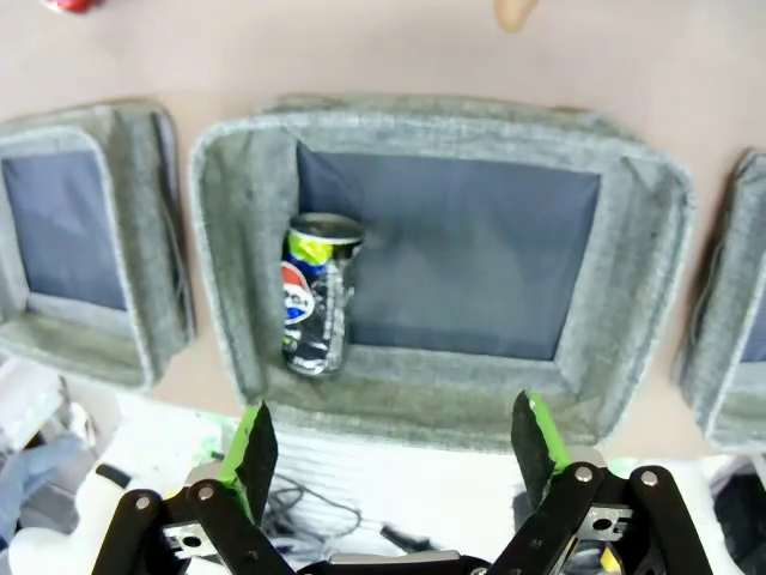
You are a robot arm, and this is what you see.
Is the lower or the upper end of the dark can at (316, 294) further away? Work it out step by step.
Ends: lower (311, 375); upper (323, 213)
Axis, upper to lower (right, down, forward): x=-0.14, y=0.83, z=0.54
Result: the lower end
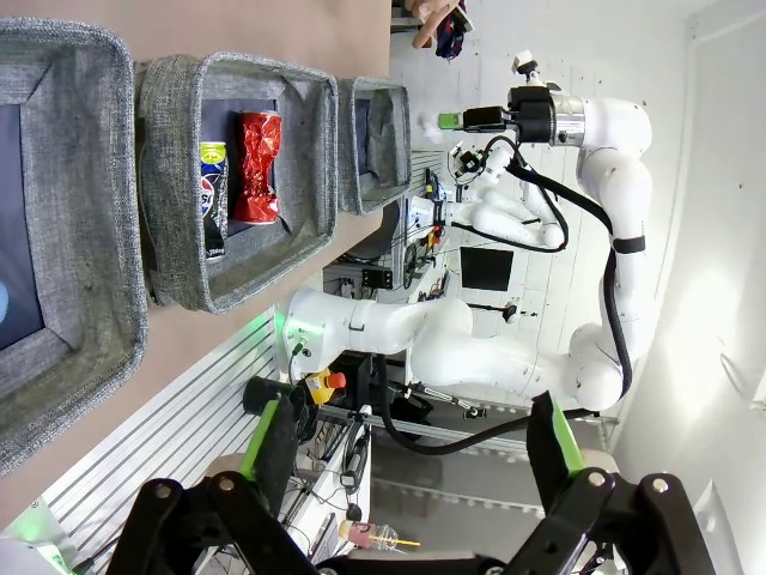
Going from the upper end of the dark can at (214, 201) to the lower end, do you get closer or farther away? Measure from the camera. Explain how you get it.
Ends: lower (215, 260); upper (214, 142)
Axis, upper to lower (right, down, forward): x=-0.10, y=0.90, z=0.41
Result: farther away
